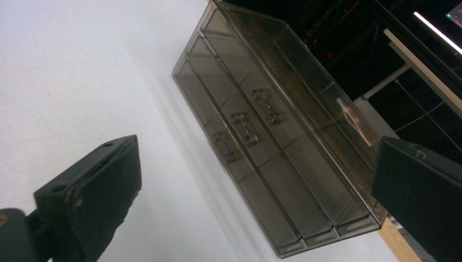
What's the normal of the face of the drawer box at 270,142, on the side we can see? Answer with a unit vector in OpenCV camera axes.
x=-0.65, y=0.15, z=-0.75

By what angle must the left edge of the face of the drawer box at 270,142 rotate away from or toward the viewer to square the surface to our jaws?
Turn it 41 degrees toward the viewer.

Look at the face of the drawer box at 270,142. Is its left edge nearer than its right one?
No.

